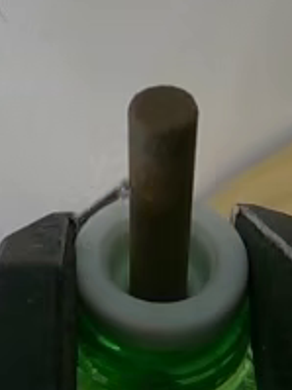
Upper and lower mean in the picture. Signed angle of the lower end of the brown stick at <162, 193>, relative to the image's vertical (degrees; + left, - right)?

1

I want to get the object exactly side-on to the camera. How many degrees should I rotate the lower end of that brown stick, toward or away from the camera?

turn it 37° toward the camera

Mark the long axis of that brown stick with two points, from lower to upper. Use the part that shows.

<159, 301> and <164, 86>

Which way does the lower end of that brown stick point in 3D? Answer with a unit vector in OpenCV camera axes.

[-0.01, 0.80, 0.59]

